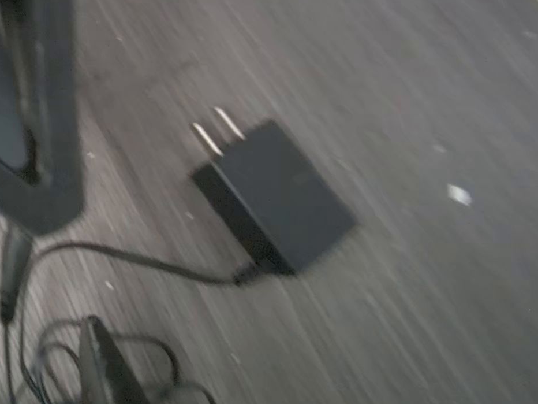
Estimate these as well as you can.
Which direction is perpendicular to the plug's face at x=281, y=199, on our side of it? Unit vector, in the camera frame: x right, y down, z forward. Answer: [0.50, -0.16, -0.85]
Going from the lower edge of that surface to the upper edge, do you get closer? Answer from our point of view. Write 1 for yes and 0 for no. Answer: 0
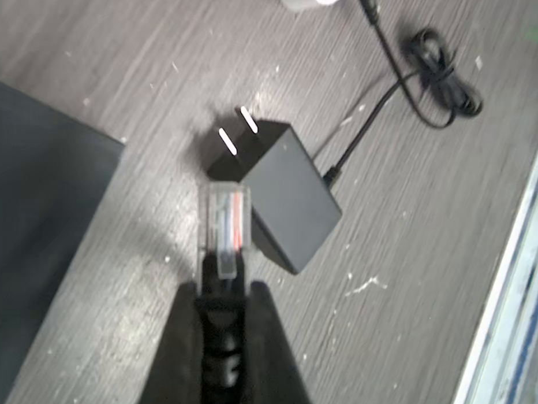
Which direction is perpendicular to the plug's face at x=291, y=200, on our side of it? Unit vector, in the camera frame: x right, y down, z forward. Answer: [0.57, 0.23, -0.79]
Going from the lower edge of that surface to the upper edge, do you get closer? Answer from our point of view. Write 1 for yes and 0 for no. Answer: 1
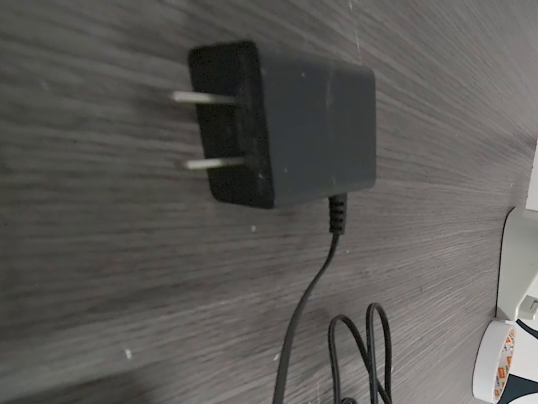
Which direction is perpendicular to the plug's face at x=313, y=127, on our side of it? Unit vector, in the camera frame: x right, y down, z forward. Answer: [0.68, 0.04, -0.73]
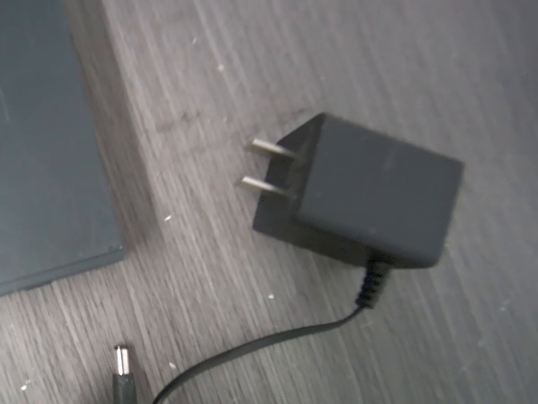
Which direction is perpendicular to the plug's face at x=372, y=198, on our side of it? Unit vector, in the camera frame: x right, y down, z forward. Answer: [0.53, -0.21, -0.82]
